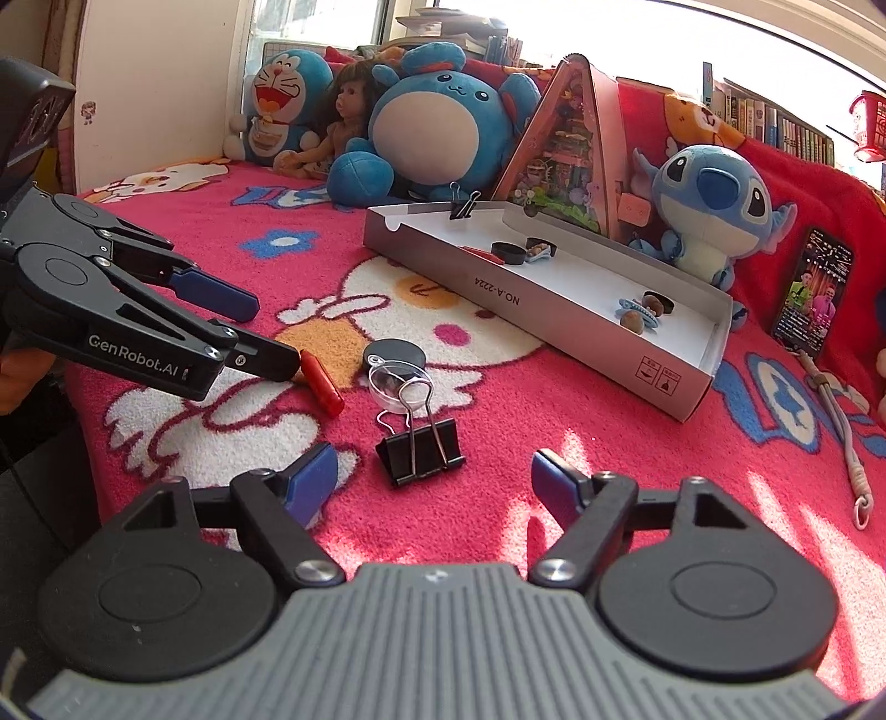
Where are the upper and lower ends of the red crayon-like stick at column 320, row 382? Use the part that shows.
column 302, row 350 and column 338, row 415
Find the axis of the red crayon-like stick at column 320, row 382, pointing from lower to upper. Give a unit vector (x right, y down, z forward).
x=-0.56, y=-0.72, z=0.41
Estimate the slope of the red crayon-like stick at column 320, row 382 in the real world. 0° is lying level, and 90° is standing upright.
15°.
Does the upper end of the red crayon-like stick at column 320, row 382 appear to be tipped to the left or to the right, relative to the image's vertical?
Left.
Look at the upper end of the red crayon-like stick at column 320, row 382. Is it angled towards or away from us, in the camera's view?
Away.
